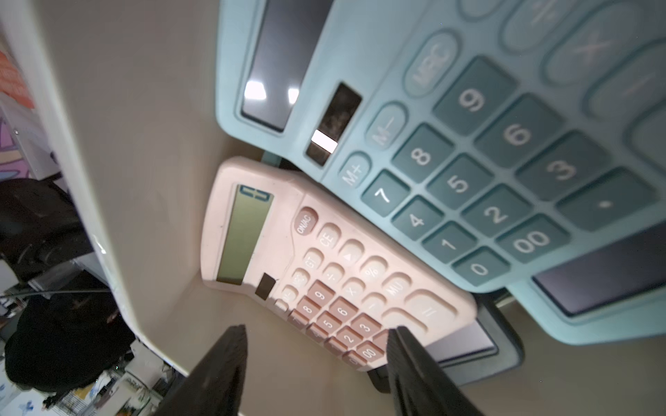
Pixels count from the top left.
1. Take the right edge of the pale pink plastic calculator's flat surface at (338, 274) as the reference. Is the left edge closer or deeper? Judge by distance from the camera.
deeper
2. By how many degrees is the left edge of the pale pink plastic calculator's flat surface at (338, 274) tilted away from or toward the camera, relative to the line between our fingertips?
19 degrees away from the camera
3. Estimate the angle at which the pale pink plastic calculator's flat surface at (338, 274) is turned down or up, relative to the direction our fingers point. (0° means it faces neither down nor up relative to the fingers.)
8 degrees down
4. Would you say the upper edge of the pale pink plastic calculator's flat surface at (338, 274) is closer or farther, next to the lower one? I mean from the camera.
closer
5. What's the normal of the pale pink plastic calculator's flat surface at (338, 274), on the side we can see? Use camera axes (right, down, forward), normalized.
[-0.30, 0.53, -0.79]
